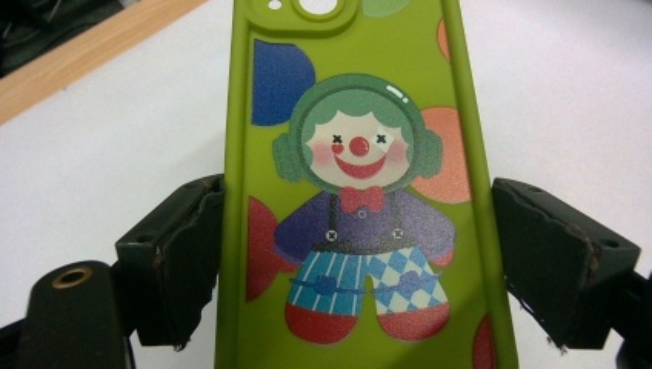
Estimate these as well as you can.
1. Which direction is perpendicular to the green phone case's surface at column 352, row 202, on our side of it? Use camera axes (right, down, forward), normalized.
x=0.02, y=-0.23, z=-0.97
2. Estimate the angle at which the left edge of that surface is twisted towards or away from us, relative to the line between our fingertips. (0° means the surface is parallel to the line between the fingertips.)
Towards by 1 deg
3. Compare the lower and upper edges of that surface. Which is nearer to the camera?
Lower
